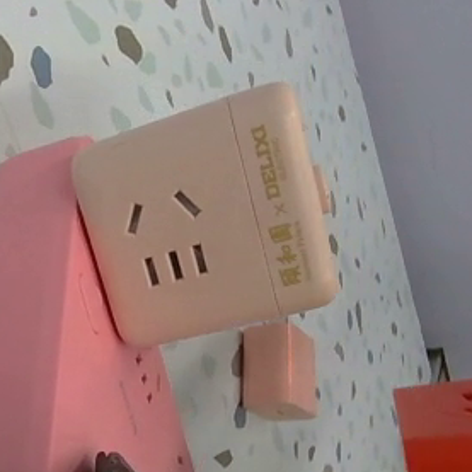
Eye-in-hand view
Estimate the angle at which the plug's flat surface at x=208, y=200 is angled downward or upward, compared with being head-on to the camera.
3° down

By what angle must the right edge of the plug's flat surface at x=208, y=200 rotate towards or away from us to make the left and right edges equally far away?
turn it 3° away from us

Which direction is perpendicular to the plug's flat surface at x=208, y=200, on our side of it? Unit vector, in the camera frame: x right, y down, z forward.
[-0.02, 0.11, -0.99]

